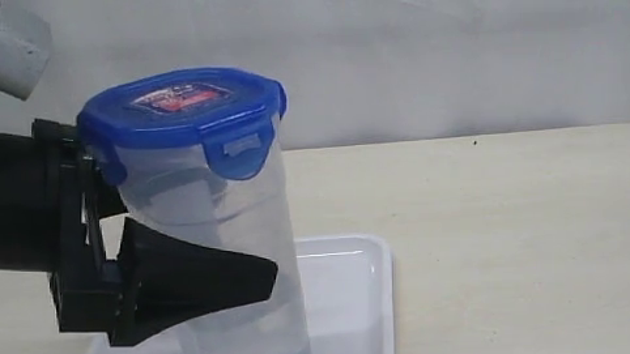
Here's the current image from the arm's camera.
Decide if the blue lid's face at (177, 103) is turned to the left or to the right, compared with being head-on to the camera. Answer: To the left.
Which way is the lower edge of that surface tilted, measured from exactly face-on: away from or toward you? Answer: Toward me.
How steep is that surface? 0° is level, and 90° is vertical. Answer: 0°.
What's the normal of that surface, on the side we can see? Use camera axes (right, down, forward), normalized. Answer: [-0.12, -0.90, -0.42]
